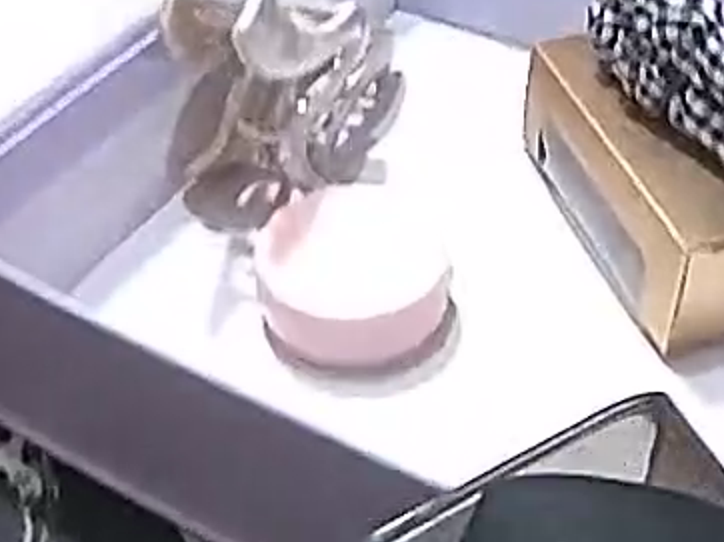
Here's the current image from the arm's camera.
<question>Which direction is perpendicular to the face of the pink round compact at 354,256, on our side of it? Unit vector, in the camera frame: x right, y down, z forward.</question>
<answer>x=-0.01, y=-0.73, z=-0.69</answer>
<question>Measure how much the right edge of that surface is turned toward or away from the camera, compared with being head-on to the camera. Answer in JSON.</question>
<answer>{"direction": "toward", "degrees": 1}</answer>
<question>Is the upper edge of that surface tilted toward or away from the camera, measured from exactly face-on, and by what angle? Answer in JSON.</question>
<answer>{"direction": "away", "degrees": 47}</answer>
